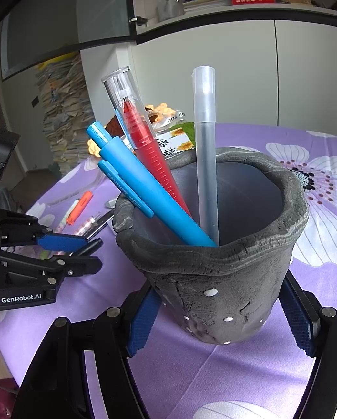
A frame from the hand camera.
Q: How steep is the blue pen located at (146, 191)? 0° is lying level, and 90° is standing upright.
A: 59°
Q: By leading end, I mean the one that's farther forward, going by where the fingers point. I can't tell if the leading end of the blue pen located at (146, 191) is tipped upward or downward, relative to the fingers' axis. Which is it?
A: down
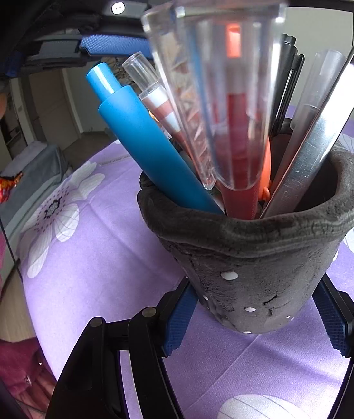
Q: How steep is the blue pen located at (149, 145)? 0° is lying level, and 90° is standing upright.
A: 69°
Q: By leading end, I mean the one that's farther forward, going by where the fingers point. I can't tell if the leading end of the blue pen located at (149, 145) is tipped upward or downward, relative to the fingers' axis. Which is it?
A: down
